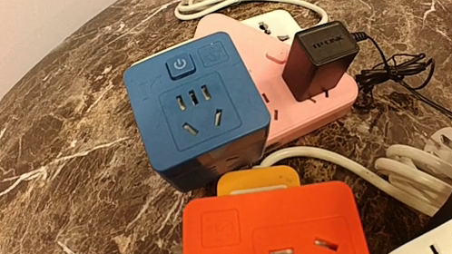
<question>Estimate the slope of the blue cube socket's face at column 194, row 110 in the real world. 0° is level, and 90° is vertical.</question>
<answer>21 degrees</answer>
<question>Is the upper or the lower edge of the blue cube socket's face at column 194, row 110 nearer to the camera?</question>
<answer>lower</answer>
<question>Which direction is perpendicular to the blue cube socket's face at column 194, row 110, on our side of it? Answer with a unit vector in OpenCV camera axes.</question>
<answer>(-0.06, -0.38, -0.93)</answer>
